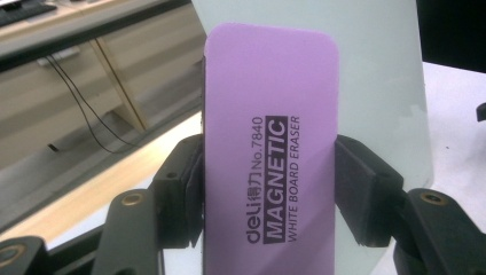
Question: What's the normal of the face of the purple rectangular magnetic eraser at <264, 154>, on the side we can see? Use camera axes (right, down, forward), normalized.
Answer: x=0.17, y=-0.07, z=-0.98

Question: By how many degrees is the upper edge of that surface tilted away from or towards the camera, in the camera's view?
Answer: 0 deg

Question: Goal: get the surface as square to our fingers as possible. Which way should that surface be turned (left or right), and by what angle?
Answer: Turn it left by 11 deg

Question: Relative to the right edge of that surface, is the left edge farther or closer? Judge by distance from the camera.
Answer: Closer

